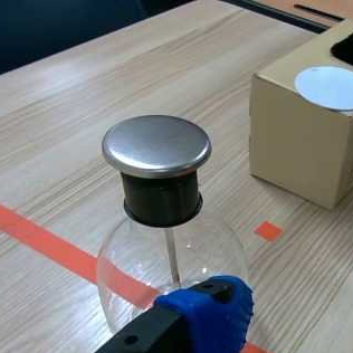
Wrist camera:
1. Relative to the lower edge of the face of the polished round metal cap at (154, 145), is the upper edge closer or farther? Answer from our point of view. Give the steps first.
Normal (right, down, forward): (-0.04, -0.79, -0.62)
Result: Farther.
